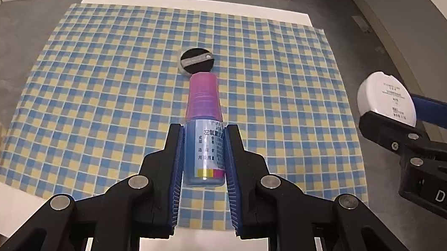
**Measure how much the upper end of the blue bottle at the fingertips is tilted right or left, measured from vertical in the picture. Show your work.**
Ends: upper (204, 71); lower (203, 185)
Result: 0°

